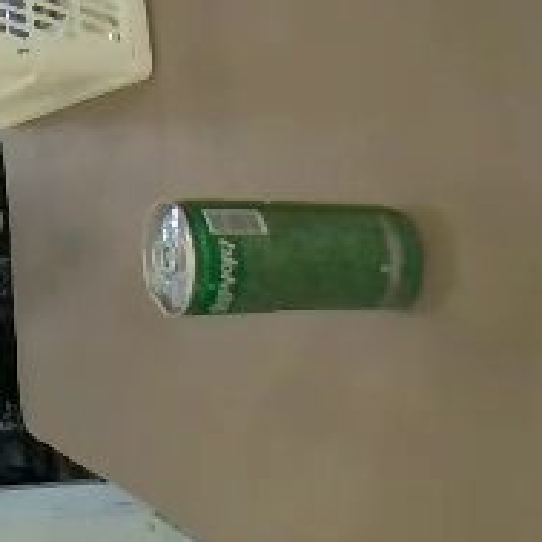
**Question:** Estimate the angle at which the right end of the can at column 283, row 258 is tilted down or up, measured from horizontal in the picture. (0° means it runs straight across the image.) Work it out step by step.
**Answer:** Ends: right column 423, row 262; left column 143, row 259
Result: 1° down

